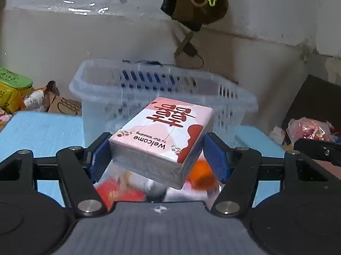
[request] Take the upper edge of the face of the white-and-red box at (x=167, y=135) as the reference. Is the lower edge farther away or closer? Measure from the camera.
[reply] Closer
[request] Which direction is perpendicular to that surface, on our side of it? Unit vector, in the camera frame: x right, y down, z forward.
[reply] x=0.04, y=-0.79, z=-0.61
